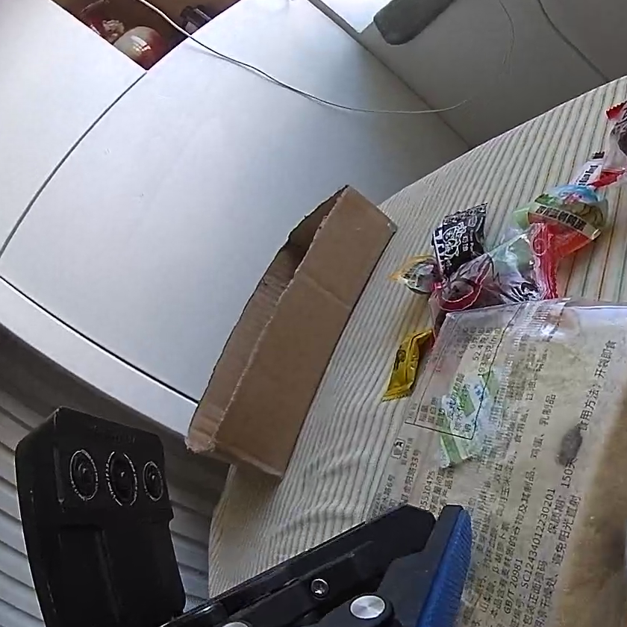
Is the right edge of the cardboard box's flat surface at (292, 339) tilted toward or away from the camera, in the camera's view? away from the camera
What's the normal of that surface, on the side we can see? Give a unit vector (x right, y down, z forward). [0.48, -0.13, -0.87]
